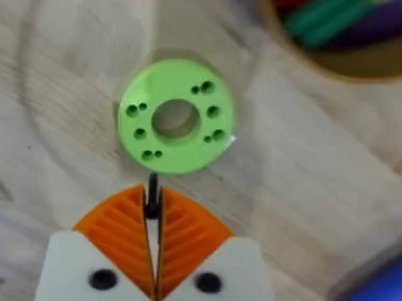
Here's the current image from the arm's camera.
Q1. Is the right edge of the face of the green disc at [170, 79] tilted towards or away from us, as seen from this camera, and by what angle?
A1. Away by 3°

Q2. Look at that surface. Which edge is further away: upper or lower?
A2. Lower

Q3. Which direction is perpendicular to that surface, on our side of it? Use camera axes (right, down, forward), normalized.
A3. x=0.12, y=0.42, z=-0.90

